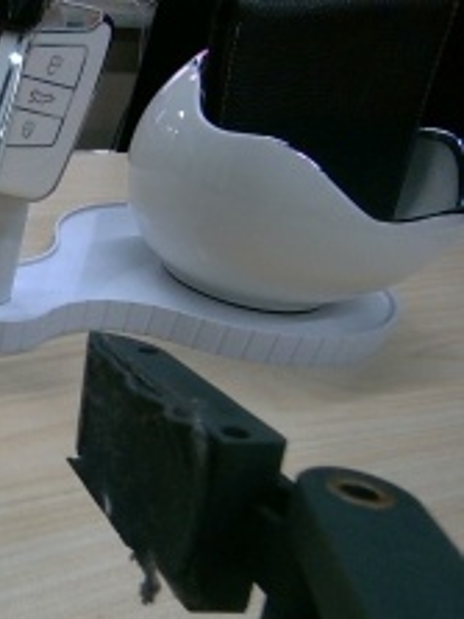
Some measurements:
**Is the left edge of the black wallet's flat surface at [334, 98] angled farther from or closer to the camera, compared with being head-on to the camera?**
closer to the camera

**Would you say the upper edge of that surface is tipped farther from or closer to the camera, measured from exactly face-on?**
closer to the camera

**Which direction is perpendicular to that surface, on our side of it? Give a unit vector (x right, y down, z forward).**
[0.54, 0.37, -0.76]

